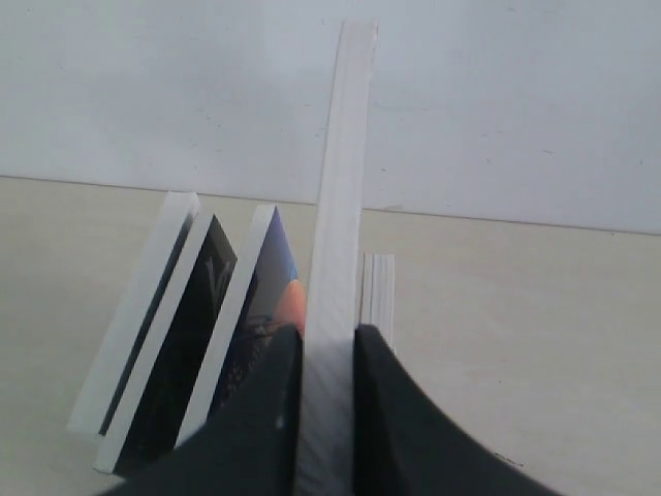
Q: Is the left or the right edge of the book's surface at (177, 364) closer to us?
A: Left.
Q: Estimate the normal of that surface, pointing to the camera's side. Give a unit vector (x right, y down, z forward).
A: x=0.97, y=0.08, z=-0.22
